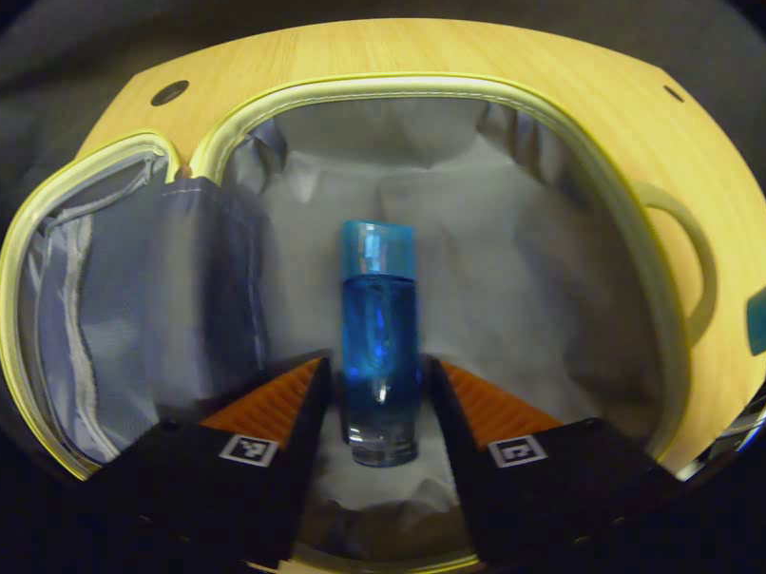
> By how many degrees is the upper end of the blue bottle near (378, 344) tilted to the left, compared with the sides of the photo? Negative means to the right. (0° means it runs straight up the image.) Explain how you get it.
Ends: upper (370, 220); lower (387, 466)
Result: 4
